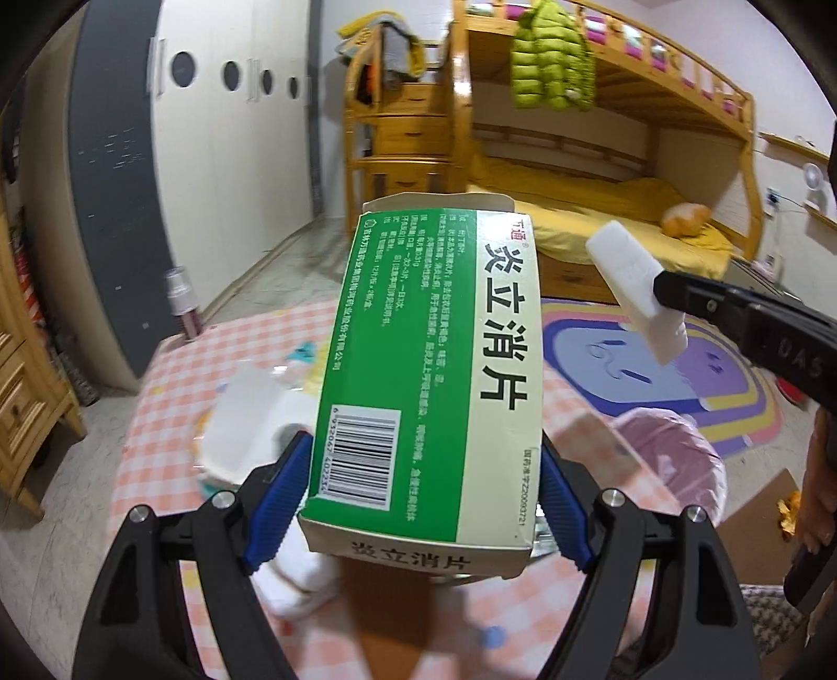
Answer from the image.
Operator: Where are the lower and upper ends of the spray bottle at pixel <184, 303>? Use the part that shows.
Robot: <195, 338> and <174, 267>
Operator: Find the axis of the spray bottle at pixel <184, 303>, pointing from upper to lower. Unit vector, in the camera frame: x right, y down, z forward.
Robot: (0.04, 0.89, 0.46)
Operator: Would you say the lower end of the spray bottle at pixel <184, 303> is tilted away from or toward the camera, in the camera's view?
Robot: away
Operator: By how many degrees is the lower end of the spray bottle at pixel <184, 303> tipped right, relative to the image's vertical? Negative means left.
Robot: 16
